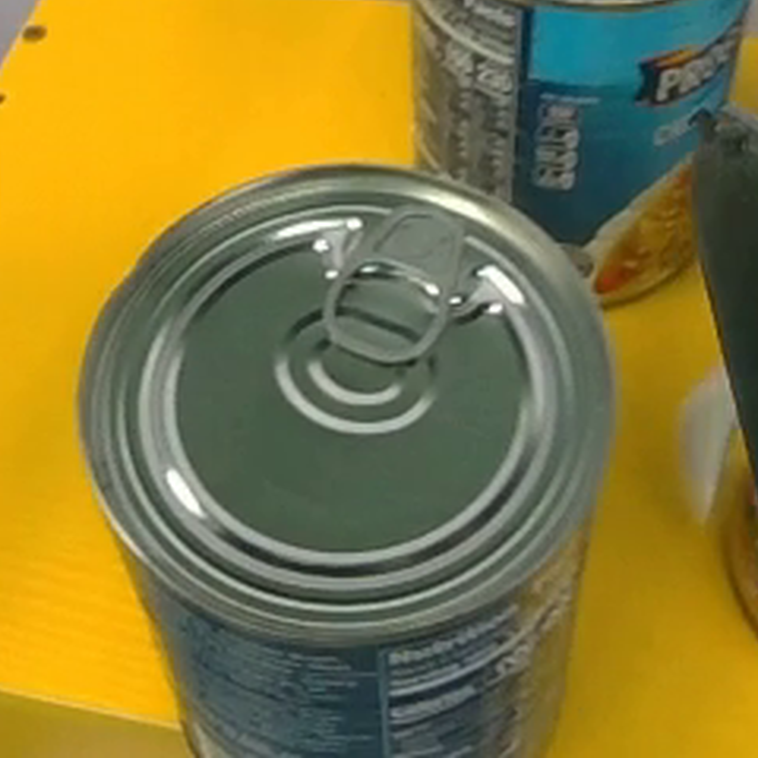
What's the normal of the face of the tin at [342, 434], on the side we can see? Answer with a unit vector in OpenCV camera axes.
[0.00, -0.51, -0.86]
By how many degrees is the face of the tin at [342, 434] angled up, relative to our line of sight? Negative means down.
28
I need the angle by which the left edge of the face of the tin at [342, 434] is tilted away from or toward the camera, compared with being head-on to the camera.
away by 1°
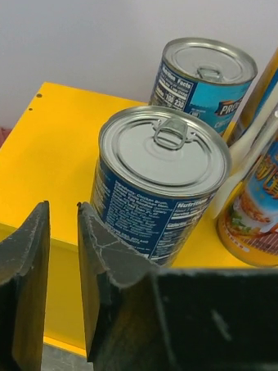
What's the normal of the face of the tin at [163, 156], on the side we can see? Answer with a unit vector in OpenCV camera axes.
[0.25, -0.64, -0.73]
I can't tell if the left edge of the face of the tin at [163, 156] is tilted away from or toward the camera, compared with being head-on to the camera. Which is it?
toward
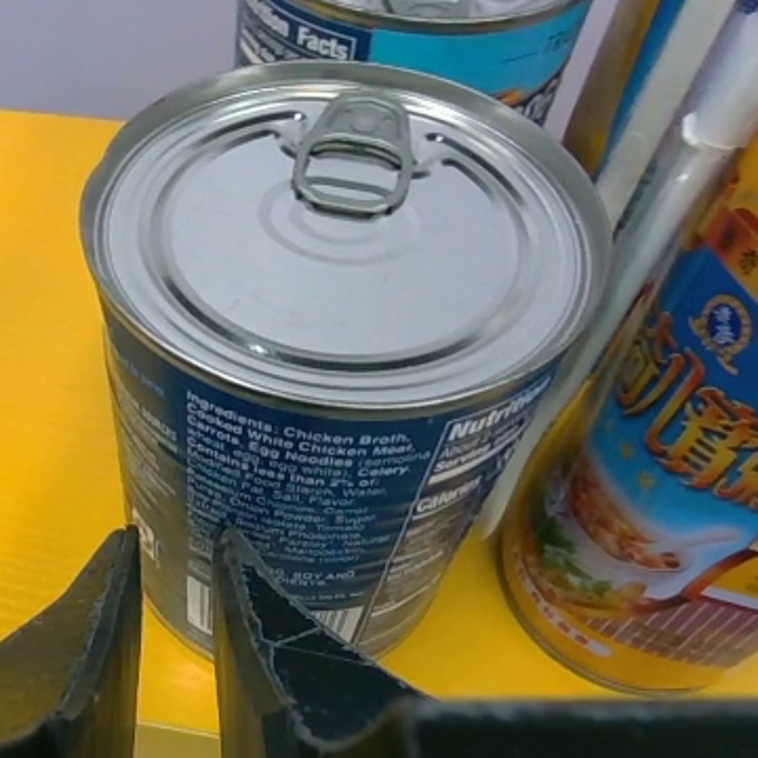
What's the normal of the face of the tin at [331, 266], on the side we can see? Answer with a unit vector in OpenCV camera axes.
[0.21, -0.62, -0.75]
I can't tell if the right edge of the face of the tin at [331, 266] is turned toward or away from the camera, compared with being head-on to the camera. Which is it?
away
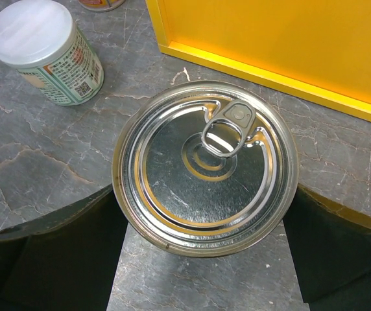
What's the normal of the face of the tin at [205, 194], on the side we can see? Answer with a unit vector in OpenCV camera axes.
[-0.14, -0.30, -0.94]
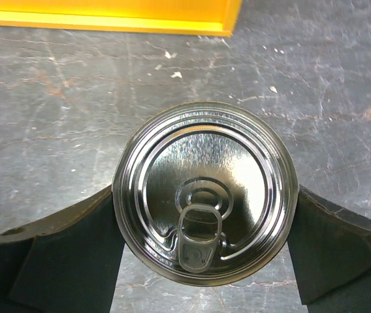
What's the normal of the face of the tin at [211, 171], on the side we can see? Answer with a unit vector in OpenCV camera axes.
[-0.08, -0.11, -0.99]
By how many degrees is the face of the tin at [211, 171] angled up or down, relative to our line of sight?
up by 3°
